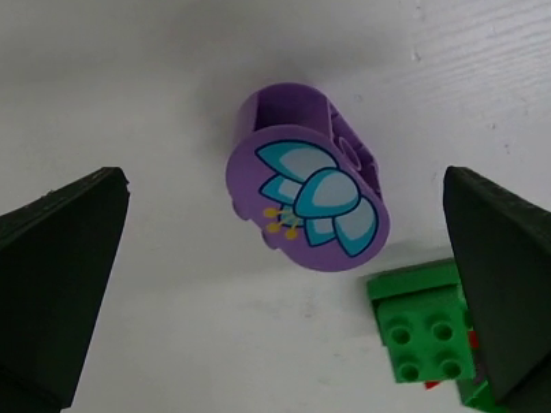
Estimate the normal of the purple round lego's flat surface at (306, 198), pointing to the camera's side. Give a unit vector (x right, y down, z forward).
x=-0.06, y=0.61, z=-0.79
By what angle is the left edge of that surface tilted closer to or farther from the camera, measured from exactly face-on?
1 deg farther from the camera
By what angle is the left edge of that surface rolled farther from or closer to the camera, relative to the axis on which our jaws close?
1 deg farther from the camera
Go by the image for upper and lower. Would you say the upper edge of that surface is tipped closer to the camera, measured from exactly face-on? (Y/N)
Y
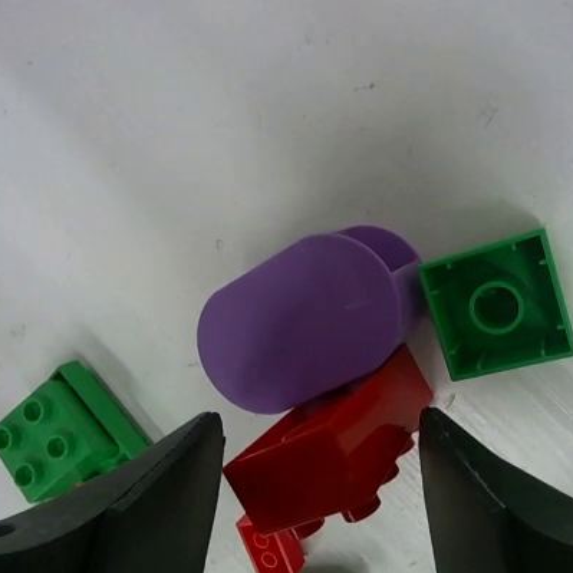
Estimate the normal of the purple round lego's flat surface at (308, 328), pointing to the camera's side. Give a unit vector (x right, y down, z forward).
x=-0.46, y=0.04, z=-0.89
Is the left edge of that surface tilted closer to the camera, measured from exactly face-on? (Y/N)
N
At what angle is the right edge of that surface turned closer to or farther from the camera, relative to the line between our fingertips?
22 deg closer to the camera
